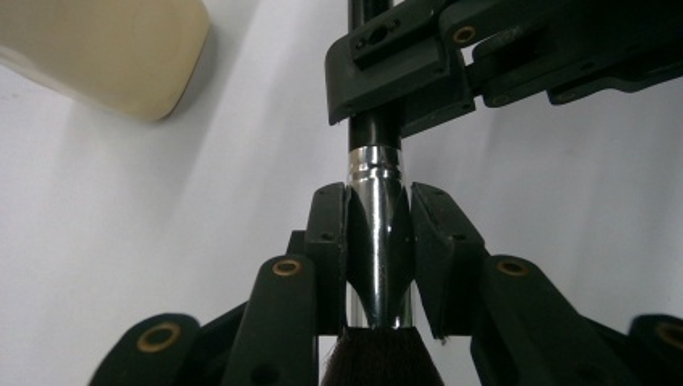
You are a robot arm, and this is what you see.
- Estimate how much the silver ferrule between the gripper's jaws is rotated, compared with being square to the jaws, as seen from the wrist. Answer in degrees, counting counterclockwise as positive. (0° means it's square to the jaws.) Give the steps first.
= Ends: upper x=374, y=147; lower x=384, y=326
Axis, lower to upper (right, down, forward): [-0.04, -0.99, 0.15]
Fingers: [0.00, -0.30, 0.95]
Result: 2
